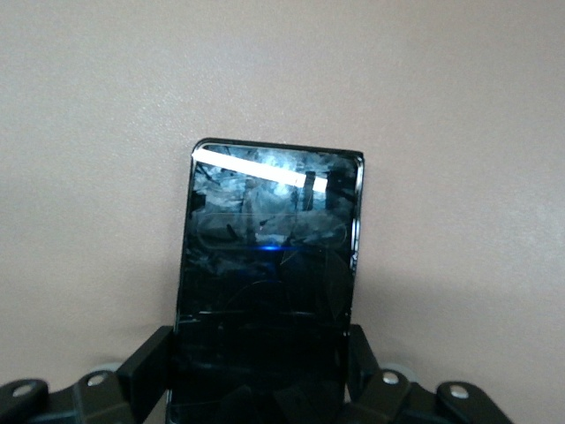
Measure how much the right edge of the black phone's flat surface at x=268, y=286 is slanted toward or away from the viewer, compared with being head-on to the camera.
Toward the viewer by 3 degrees
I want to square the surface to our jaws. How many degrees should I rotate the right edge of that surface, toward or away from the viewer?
0 degrees
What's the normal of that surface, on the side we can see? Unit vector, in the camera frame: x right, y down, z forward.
[-0.01, -0.05, -1.00]
